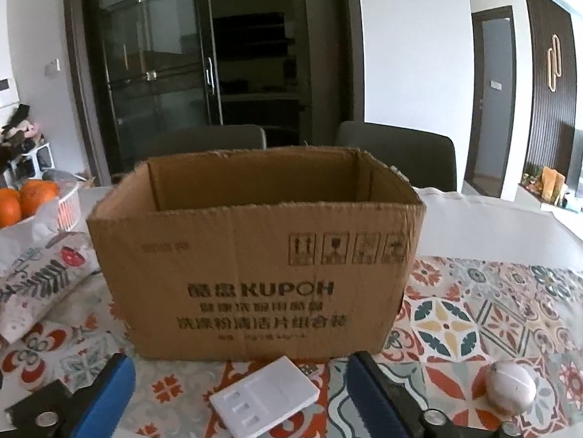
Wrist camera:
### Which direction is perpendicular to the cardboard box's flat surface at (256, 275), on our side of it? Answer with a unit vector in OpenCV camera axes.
x=0.08, y=0.46, z=-0.88

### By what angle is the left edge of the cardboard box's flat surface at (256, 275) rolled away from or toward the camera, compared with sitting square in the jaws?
Away by 3°

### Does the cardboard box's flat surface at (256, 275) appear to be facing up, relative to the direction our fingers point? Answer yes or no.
No

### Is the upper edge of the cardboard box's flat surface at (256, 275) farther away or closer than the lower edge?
Closer

